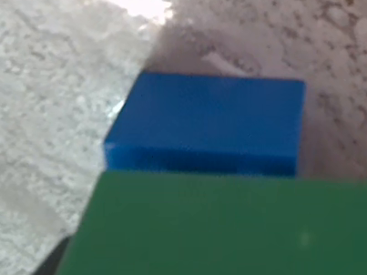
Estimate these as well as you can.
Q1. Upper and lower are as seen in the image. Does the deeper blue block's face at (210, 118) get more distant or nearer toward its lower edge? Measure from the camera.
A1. nearer

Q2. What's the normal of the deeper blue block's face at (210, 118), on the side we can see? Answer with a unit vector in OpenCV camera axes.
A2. x=-0.07, y=-0.72, z=-0.69

